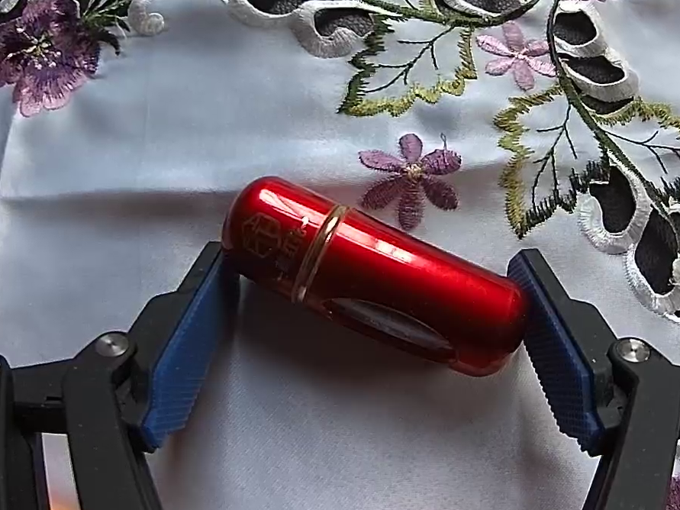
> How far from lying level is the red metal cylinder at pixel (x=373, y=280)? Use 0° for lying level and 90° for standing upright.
3 degrees
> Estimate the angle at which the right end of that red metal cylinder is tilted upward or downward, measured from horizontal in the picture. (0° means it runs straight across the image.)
Downward by 24 degrees
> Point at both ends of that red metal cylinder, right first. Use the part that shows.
(x=521, y=340) and (x=230, y=209)
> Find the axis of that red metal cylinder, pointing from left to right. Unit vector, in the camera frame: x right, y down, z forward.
x=0.90, y=0.43, z=-0.04
